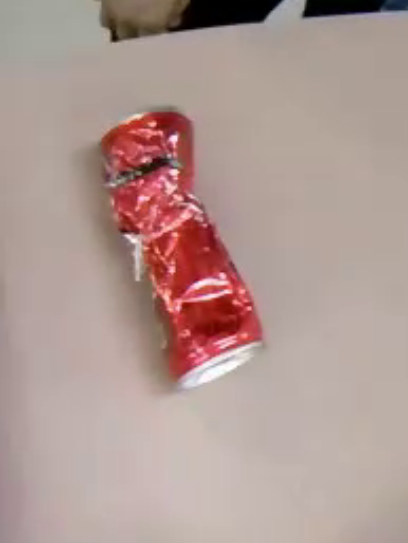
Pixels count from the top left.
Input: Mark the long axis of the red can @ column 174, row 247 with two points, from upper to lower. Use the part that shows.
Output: column 131, row 117 and column 225, row 374
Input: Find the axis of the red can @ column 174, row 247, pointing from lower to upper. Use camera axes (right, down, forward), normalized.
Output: (-0.38, -0.88, 0.27)
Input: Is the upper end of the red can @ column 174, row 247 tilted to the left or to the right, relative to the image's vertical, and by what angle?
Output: Left by 20°
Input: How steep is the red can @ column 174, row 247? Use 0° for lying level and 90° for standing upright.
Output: 4°
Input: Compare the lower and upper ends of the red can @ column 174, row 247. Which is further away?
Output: Upper
